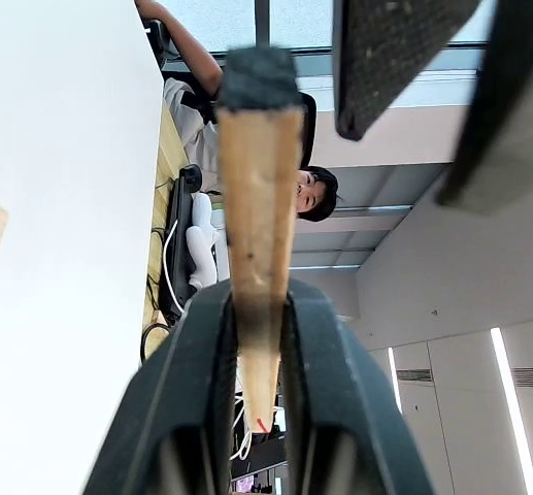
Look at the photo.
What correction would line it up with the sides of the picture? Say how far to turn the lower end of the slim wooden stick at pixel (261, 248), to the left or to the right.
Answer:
0°.
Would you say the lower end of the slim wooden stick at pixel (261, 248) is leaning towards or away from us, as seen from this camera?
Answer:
Away.
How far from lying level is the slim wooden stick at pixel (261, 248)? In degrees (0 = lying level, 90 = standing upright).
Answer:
2°.
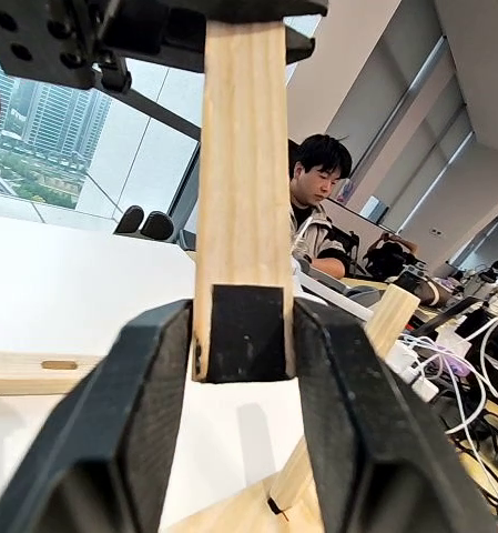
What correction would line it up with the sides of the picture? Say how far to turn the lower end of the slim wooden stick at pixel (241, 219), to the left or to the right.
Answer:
Turn it right by 2°.
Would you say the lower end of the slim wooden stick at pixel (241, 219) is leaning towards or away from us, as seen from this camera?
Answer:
Towards.
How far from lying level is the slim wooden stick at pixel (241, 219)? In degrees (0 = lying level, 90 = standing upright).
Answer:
44°.
